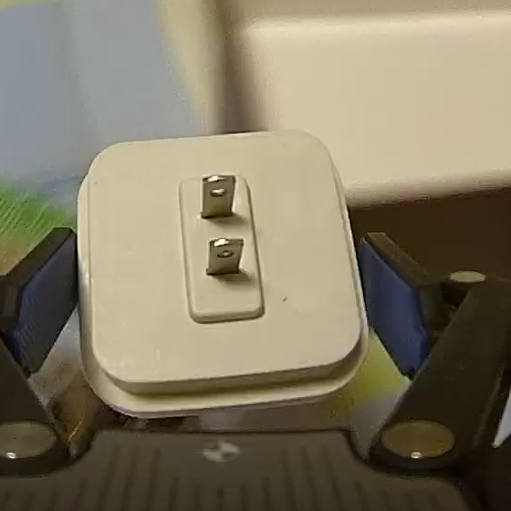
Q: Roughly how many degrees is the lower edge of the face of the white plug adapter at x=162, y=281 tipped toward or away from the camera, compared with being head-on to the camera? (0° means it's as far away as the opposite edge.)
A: Toward the camera by 22°
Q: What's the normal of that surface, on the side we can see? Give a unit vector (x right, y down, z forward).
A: [0.07, -0.42, -0.91]
